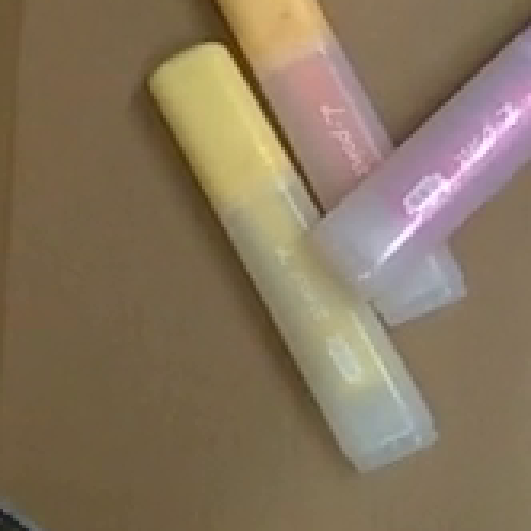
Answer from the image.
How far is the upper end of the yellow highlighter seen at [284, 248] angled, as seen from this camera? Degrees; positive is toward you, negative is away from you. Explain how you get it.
Ends: upper [179, 53]; lower [396, 459]
Axis, lower to upper (right, down, forward): [-0.44, -0.89, 0.09]
Result: -6

